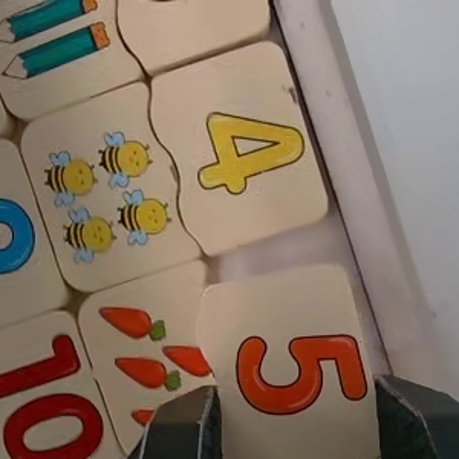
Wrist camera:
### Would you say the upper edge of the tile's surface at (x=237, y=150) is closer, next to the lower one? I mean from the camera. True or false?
false

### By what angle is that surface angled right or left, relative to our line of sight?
2° left

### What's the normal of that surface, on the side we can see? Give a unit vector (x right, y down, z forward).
x=-0.05, y=-0.09, z=-0.99

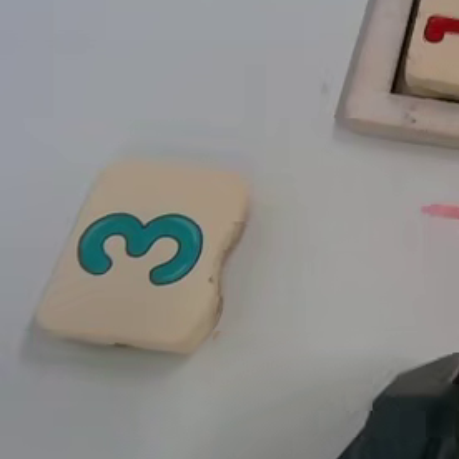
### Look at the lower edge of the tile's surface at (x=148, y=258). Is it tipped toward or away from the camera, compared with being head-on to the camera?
toward the camera

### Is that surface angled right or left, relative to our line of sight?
left

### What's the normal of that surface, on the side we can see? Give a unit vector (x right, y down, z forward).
x=-0.27, y=-0.49, z=-0.83

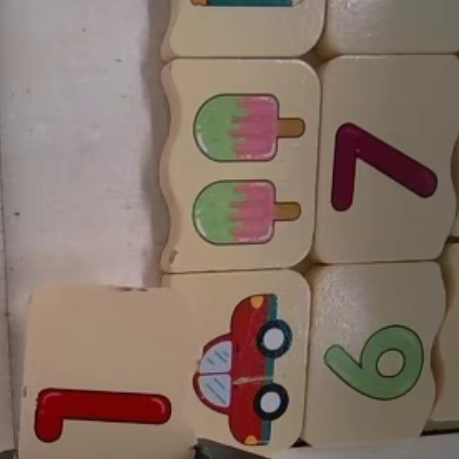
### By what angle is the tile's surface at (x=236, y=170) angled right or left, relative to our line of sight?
24° right

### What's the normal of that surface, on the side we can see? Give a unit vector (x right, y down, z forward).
x=0.39, y=0.02, z=-0.92

